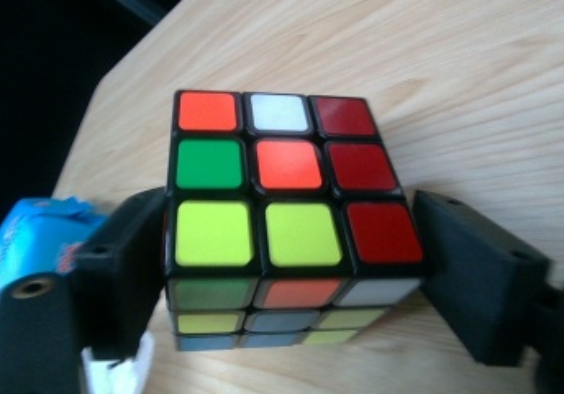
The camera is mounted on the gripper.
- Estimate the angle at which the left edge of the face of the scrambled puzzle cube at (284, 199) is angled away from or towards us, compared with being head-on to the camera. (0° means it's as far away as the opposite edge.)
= towards us by 11°
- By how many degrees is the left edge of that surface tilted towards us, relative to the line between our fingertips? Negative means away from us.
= 4
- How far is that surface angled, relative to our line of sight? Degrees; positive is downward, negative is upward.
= -35
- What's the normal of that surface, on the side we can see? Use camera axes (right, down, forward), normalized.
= [0.15, -0.58, -0.80]
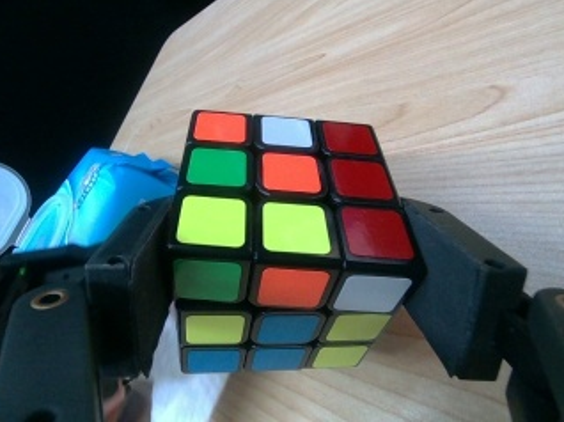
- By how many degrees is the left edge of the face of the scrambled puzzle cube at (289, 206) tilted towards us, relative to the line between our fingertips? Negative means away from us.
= 5
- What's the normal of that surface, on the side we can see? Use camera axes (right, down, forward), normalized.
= [0.16, -0.68, -0.72]
